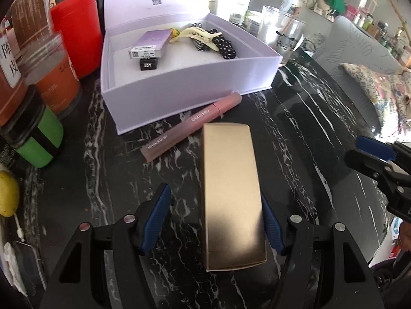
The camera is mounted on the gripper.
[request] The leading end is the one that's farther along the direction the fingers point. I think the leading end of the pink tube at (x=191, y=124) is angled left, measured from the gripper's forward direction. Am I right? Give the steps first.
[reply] Ends: right (x=240, y=94); left (x=143, y=156)
Axis, left to right (right, down, forward): (0.74, -0.57, 0.36)
Fingers: (0.02, -0.33, 0.94)
Result: No
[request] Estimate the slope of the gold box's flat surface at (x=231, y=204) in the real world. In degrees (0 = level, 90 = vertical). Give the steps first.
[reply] Normal (right, down, forward): (0.03, -0.45, -0.89)
Up: (0.09, -0.46, -0.88)
Result: 4 deg
